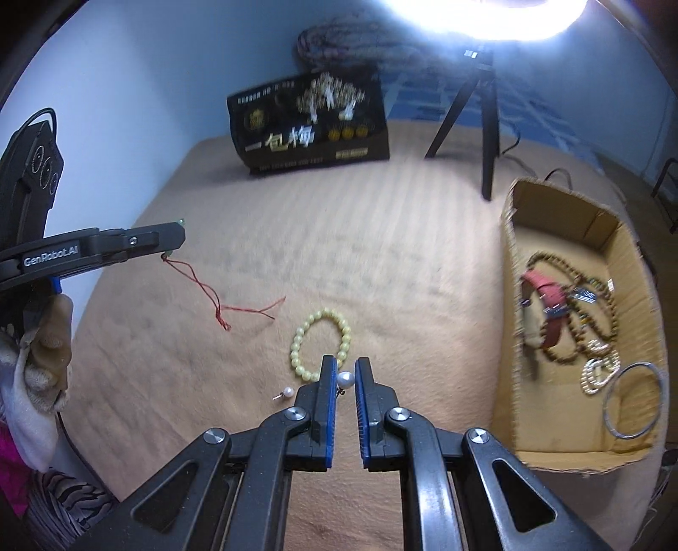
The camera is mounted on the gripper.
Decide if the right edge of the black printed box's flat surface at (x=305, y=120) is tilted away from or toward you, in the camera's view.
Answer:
Toward me
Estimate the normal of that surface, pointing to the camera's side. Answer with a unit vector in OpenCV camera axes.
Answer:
x=-0.13, y=0.55, z=-0.83
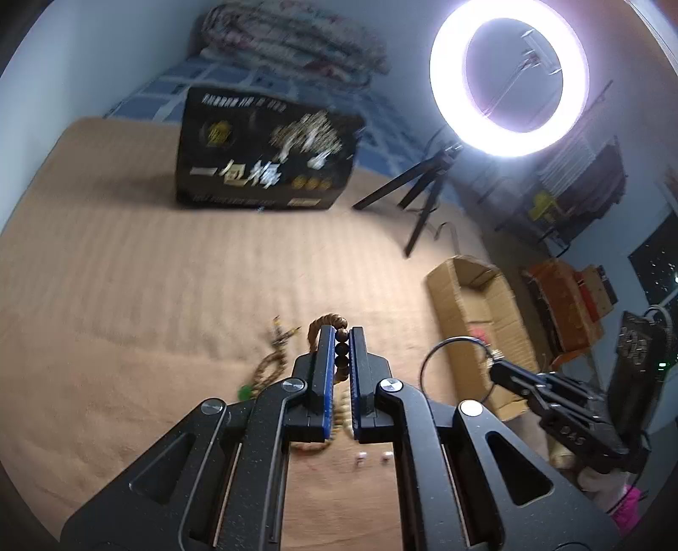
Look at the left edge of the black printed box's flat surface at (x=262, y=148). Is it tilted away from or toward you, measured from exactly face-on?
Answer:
Toward me
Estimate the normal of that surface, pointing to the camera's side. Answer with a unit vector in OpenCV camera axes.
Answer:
x=0.50, y=0.58, z=-0.65
